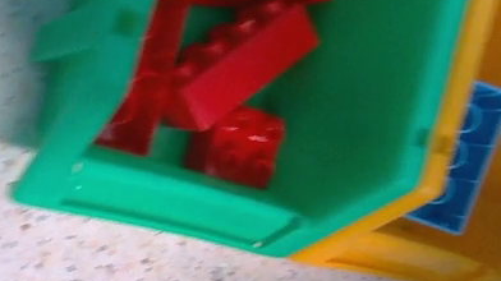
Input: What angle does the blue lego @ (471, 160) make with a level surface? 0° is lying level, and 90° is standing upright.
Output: 1 degree
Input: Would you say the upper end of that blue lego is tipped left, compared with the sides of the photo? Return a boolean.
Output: false
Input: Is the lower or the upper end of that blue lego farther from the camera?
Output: the upper end
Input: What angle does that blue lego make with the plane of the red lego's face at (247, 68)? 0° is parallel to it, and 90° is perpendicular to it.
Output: 0 degrees
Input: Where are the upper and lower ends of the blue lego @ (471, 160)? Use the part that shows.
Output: (495, 85) and (447, 232)
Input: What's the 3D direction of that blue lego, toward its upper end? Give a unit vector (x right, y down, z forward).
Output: [0.29, -0.95, 0.10]
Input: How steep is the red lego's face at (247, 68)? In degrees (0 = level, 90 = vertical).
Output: 2 degrees
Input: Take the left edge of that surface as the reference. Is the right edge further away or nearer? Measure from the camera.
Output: further away
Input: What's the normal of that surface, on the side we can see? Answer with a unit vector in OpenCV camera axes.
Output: [0.62, 0.10, -0.78]
